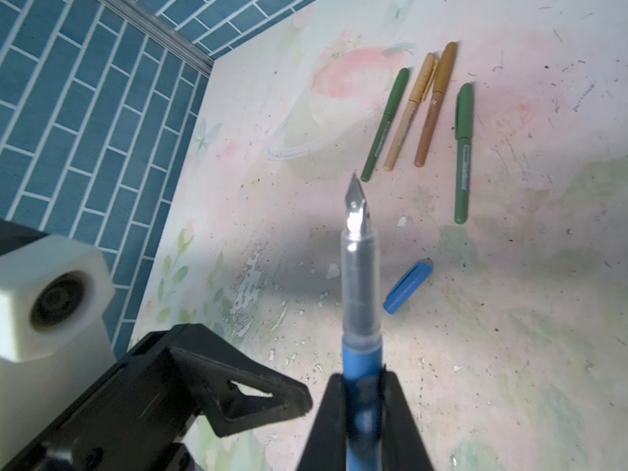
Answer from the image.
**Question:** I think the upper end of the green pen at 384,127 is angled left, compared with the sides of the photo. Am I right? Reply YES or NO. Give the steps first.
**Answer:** Ends: upper 406,67; lower 364,182
Result: NO

